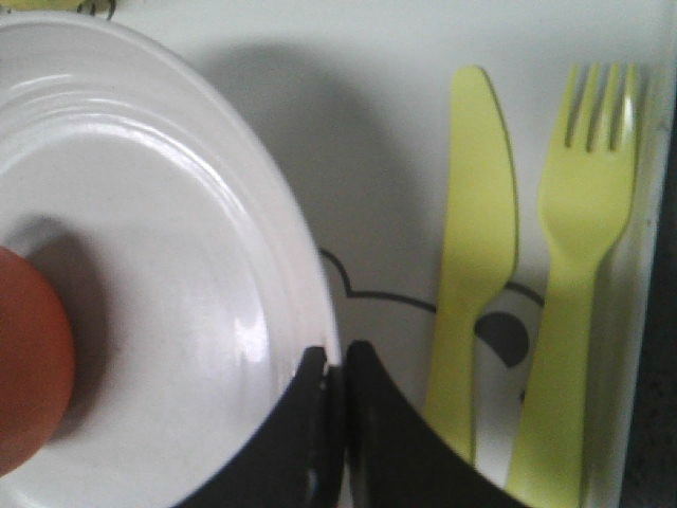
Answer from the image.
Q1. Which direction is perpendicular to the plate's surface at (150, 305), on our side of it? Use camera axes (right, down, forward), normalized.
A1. x=-0.25, y=0.08, z=-0.97

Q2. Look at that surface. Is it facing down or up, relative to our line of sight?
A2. Down

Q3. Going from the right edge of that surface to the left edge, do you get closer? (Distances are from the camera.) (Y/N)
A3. N

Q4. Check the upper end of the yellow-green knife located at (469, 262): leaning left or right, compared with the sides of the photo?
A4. Right

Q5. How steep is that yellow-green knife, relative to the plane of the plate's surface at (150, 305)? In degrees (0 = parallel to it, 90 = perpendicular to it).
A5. 10°

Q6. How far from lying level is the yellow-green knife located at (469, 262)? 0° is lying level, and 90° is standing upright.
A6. 0°

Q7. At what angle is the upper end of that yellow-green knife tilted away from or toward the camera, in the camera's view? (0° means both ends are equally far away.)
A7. 5° away from the camera

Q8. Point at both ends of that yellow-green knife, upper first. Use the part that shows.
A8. (498, 67) and (443, 457)

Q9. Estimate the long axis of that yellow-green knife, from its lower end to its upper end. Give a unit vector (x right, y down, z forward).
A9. x=0.16, y=-0.99, z=0.06

